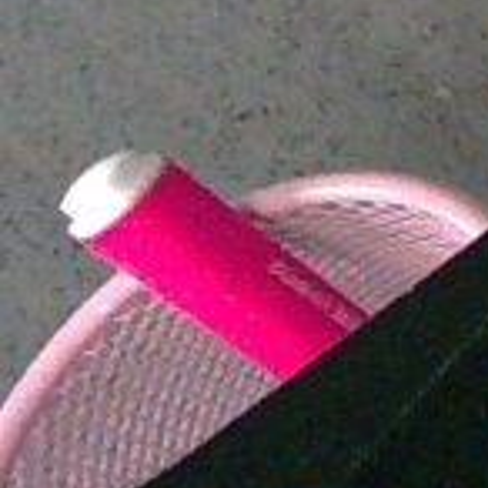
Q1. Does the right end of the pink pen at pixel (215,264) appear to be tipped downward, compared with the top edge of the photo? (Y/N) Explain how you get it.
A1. Ends: right (342,347); left (81,176)
Result: Y

